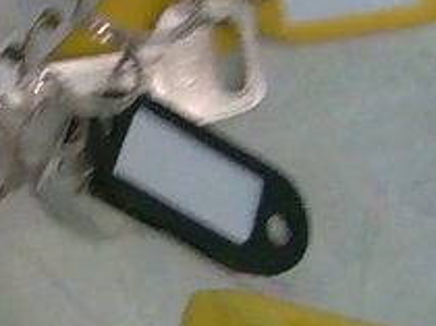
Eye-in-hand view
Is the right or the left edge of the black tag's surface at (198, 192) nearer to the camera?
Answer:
The left edge
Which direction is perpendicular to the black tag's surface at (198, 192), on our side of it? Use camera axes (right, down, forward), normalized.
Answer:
(0.58, -0.13, -0.80)
